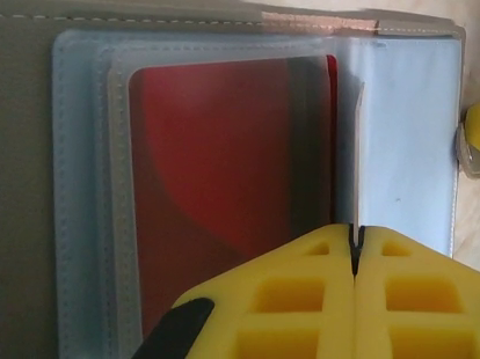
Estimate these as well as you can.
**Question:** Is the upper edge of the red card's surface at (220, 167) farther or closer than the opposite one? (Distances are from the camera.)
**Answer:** closer

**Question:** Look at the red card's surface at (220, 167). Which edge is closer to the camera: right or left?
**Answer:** the left edge

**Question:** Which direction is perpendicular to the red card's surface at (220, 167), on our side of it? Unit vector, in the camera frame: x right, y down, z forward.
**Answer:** (0.57, 0.22, -0.79)

